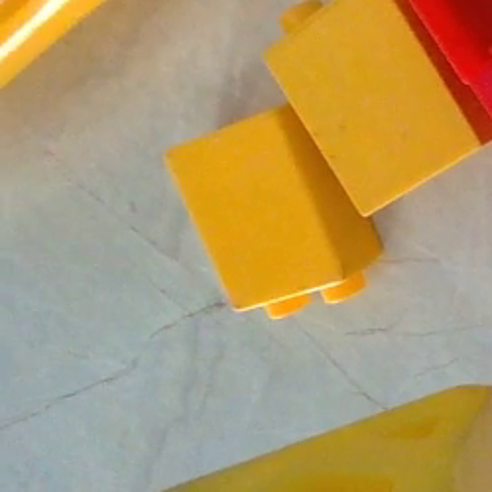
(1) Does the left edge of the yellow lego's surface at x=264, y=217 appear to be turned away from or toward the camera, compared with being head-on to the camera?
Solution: Away.
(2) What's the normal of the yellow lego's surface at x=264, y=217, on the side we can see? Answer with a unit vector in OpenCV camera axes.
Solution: [-0.63, 0.34, -0.70]
